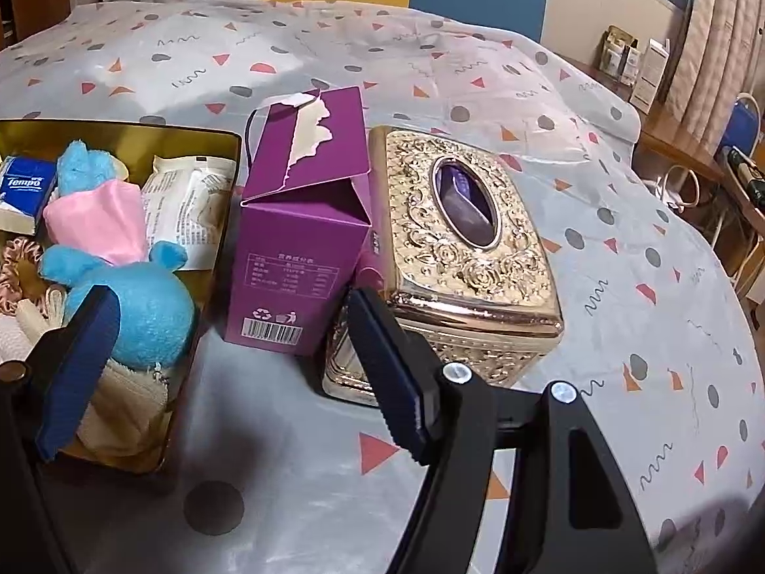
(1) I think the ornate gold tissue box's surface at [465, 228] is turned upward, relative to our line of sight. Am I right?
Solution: Yes
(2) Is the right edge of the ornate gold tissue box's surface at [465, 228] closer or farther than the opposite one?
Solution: Farther
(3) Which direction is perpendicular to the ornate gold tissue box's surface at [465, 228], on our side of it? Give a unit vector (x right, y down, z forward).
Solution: (0.31, -0.60, -0.74)
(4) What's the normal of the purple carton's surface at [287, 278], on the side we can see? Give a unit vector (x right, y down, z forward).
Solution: (0.10, 0.76, -0.64)
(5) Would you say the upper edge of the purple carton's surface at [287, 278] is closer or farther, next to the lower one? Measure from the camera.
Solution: Closer
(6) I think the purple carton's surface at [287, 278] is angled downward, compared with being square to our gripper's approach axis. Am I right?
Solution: Yes
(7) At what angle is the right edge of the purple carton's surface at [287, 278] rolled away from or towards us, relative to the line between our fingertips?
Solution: Towards us by 10 deg
